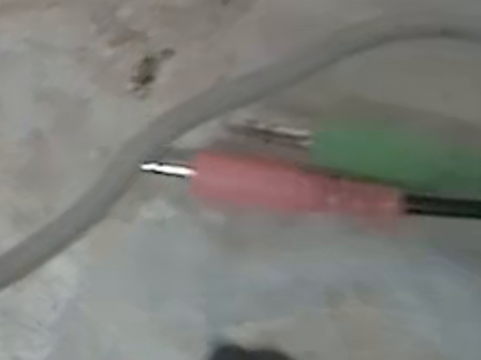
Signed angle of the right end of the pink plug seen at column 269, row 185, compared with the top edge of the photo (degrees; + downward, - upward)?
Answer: 10
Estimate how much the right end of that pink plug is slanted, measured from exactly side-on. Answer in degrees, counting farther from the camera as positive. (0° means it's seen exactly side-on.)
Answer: -19
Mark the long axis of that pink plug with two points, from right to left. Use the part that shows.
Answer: column 405, row 209 and column 145, row 163
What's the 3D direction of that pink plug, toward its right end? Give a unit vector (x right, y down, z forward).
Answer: x=0.94, y=0.09, z=-0.33
